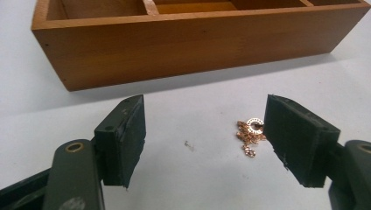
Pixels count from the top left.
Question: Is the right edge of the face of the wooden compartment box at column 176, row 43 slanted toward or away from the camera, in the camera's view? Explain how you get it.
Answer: Normal (right, down, forward): x=0.30, y=0.79, z=-0.53
Result: away

